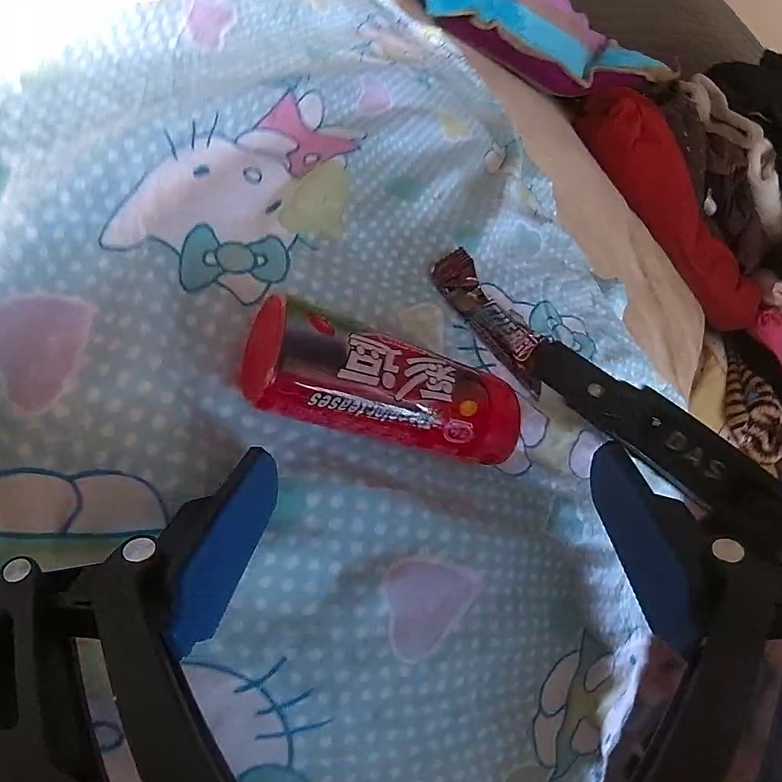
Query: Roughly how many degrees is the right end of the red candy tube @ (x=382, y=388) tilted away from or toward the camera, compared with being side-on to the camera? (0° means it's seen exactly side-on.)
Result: 33° away
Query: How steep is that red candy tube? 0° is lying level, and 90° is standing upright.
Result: 0°
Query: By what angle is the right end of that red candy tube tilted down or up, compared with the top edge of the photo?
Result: 19° down
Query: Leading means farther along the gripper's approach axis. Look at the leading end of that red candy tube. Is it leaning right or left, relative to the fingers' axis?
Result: Right
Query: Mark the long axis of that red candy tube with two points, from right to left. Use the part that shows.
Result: (x=520, y=432) and (x=246, y=340)
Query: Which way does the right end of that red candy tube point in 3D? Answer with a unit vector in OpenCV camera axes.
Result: (0.81, 0.27, 0.52)
